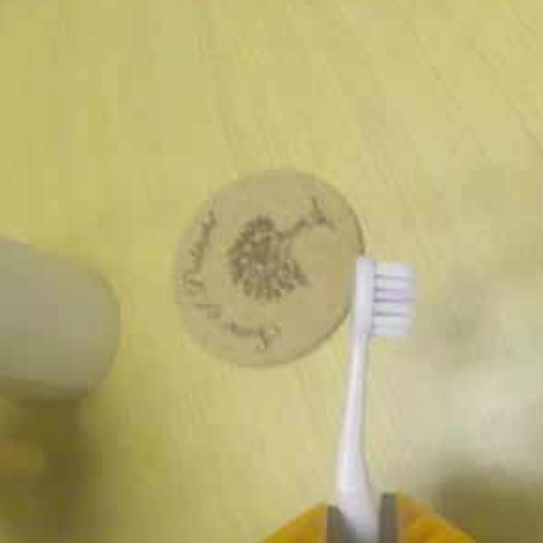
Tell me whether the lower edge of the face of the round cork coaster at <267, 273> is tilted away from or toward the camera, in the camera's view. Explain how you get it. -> Normal (right, down, forward): x=-0.39, y=-0.29, z=-0.88
Result: Toward the camera
